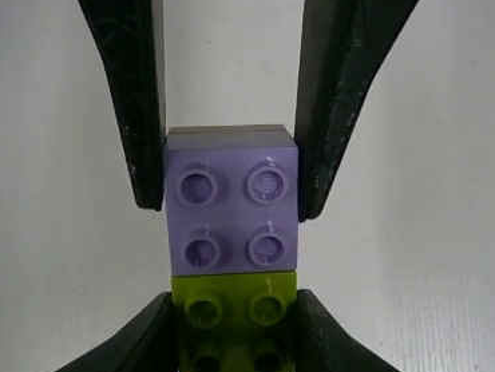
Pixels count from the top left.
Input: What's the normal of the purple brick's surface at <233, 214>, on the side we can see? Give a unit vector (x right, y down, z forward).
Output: x=0.07, y=0.25, z=-0.97
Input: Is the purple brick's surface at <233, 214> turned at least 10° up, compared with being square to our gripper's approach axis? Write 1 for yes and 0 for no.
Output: 1
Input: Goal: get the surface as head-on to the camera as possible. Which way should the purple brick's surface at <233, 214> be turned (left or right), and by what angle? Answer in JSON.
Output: {"turn": "left", "degrees": 2}
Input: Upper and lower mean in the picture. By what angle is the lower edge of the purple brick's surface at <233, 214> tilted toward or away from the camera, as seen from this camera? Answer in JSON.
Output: {"direction": "away", "degrees": 17}
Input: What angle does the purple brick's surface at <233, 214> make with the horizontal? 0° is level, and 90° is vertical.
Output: 31°
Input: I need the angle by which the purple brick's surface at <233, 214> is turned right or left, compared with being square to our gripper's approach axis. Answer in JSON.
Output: {"direction": "right", "degrees": 6}
